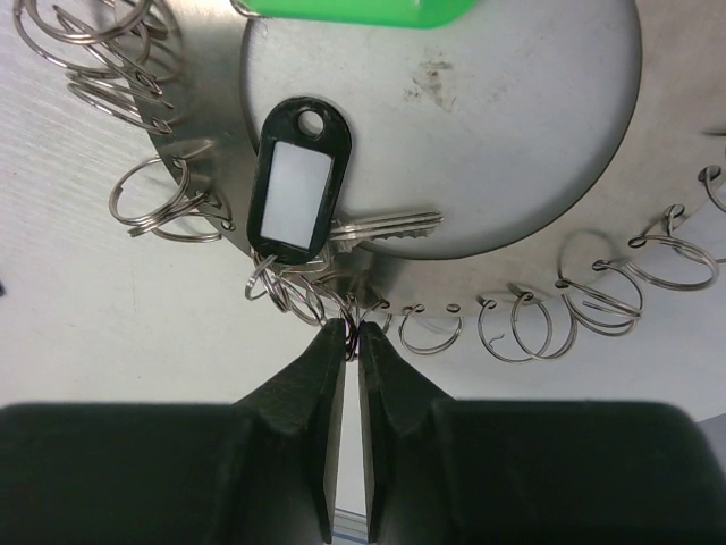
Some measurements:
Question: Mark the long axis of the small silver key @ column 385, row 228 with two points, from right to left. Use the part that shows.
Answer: column 443, row 220 and column 328, row 236

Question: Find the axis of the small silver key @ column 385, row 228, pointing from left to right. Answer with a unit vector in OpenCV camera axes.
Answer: [0.97, -0.12, -0.20]

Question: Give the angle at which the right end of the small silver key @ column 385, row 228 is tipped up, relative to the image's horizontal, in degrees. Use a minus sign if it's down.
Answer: 8

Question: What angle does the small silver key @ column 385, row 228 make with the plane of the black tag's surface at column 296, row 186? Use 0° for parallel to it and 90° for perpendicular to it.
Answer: 1 degree

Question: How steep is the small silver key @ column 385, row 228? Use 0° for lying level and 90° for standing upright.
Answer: 4 degrees

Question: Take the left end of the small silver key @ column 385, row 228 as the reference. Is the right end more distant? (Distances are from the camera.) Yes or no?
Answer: no

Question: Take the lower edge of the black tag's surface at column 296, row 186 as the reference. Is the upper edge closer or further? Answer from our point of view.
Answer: closer

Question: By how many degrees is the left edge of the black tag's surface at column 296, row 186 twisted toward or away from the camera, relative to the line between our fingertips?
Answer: away by 3 degrees

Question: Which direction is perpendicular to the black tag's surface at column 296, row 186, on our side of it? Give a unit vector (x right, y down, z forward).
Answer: [-0.05, 0.64, -0.76]

